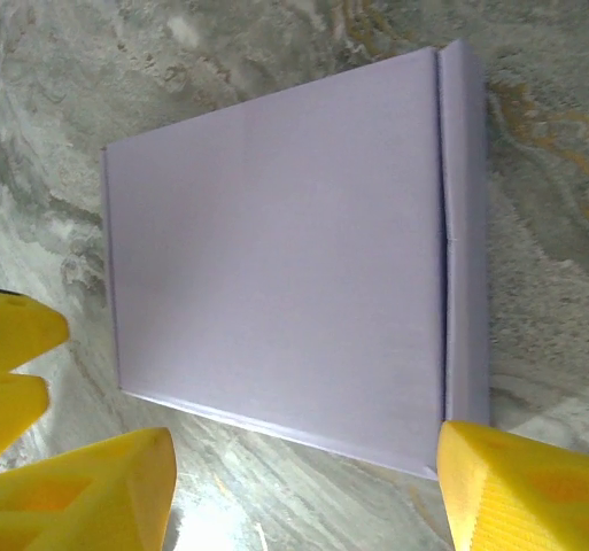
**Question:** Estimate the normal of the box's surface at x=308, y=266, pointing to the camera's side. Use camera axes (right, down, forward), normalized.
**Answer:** [-0.60, 0.07, -0.80]

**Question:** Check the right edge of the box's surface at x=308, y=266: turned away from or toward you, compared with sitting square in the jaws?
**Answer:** Toward me.

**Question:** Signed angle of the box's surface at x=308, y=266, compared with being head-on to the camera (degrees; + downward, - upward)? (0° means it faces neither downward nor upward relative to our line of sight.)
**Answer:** 4

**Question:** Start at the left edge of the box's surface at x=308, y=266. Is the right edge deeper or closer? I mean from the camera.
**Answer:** Closer.

